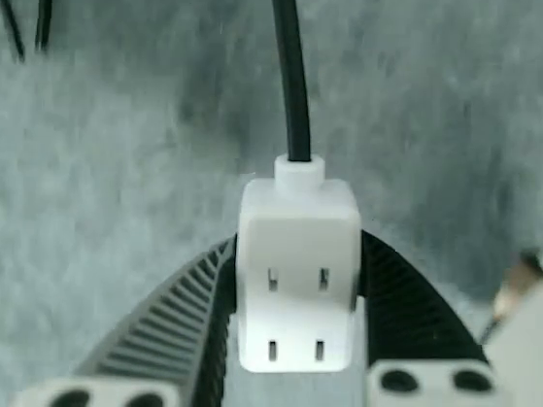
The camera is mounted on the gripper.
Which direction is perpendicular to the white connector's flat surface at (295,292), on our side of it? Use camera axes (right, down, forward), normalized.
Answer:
x=-0.07, y=0.36, z=-0.93
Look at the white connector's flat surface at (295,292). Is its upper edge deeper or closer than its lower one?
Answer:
Closer.
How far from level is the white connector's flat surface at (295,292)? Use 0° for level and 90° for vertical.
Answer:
5°.
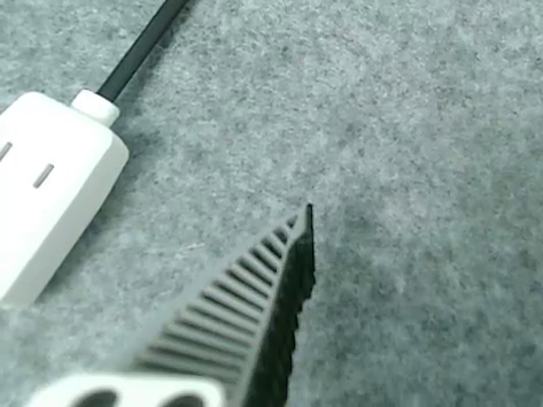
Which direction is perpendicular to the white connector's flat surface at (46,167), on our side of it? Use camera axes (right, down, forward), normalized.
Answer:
x=0.01, y=-0.21, z=-0.98
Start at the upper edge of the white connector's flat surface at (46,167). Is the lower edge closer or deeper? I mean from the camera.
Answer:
Closer.
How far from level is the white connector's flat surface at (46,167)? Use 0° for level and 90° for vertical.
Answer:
2°.
